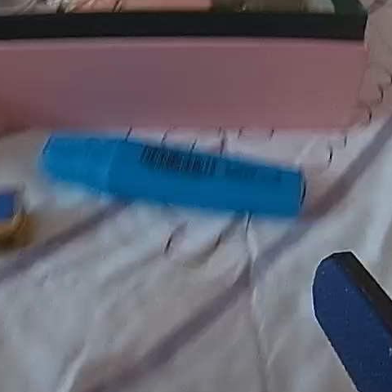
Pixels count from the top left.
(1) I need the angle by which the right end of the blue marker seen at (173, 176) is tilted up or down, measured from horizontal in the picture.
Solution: 10 deg down.
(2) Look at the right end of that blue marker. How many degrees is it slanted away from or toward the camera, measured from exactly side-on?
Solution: 7 deg toward.
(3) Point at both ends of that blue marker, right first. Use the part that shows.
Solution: (303, 199) and (42, 151)
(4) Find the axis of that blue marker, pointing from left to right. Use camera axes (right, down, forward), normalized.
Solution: x=0.98, y=0.19, z=-0.06
